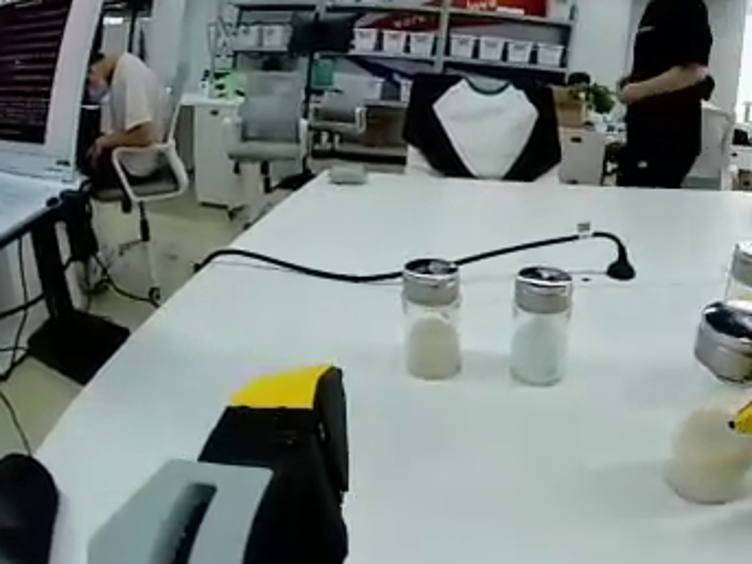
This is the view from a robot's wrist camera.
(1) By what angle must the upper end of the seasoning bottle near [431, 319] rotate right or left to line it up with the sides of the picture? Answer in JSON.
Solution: {"turn": "right", "degrees": 2}
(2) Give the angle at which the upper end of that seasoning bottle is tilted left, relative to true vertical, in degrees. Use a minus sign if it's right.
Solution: 0
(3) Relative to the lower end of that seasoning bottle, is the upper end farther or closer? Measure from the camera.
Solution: closer
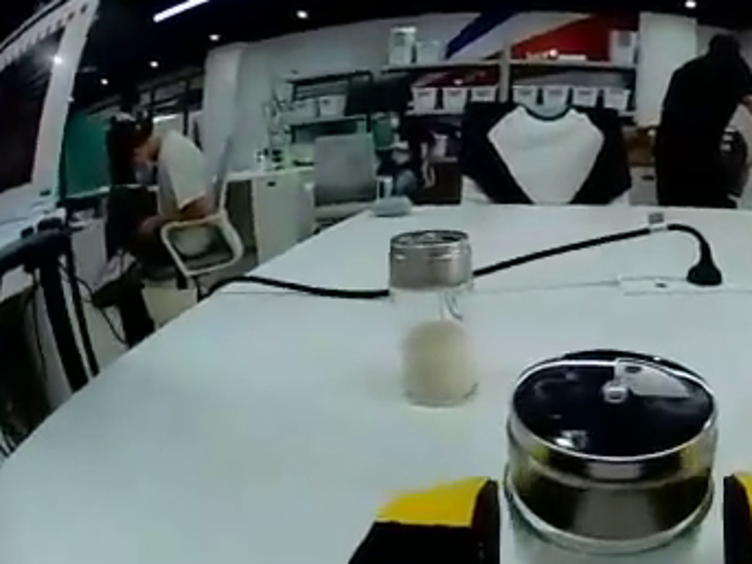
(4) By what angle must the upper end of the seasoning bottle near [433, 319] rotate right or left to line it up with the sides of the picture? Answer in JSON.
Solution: {"turn": "right", "degrees": 5}
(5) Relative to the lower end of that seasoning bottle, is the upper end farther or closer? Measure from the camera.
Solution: closer
